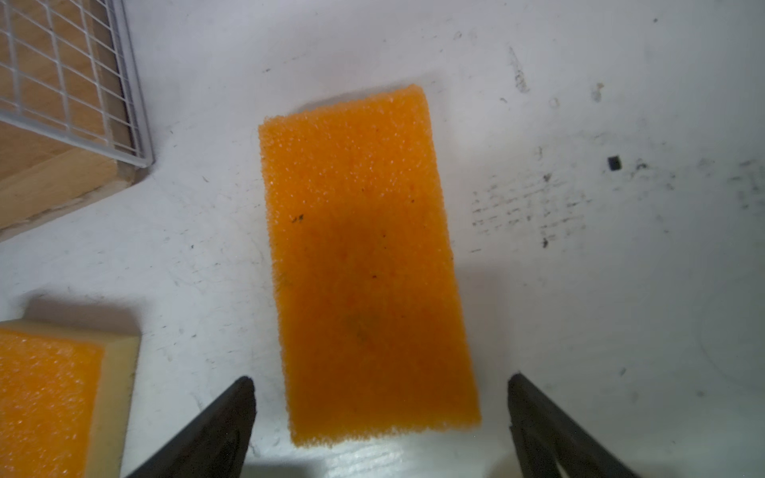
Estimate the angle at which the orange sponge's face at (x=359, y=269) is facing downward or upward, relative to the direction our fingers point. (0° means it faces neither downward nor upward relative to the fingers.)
32° up.

